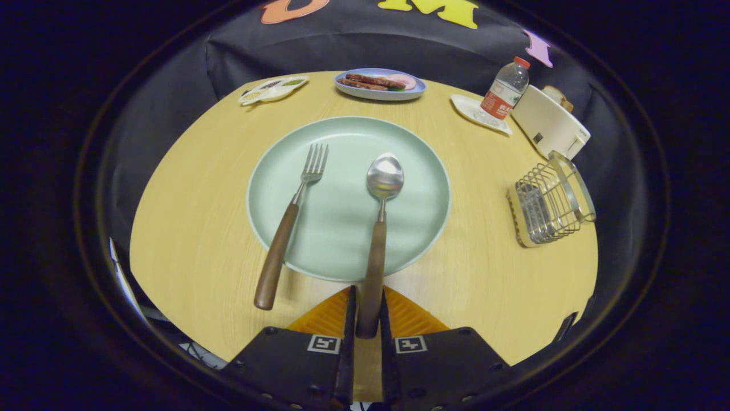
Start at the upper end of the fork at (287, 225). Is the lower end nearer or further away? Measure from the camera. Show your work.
Ends: lower (262, 309); upper (327, 144)
Axis, upper to lower (right, down, forward): x=-0.04, y=0.71, z=-0.70
Result: Nearer.
